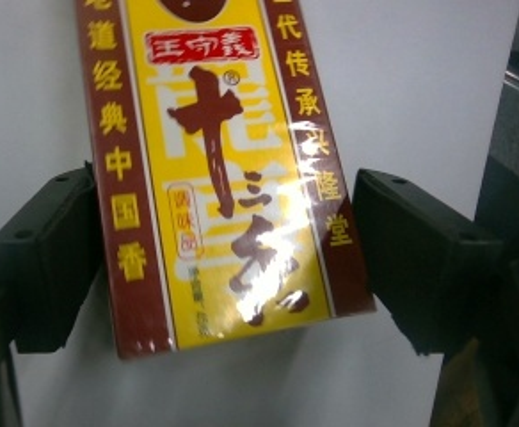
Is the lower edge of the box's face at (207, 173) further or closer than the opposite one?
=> Closer.
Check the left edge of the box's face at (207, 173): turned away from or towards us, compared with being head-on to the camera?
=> Towards.
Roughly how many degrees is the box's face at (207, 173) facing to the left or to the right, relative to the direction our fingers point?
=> 9 degrees right.
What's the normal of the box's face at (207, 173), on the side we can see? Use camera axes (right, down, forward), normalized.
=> (0.29, -0.21, -0.94)
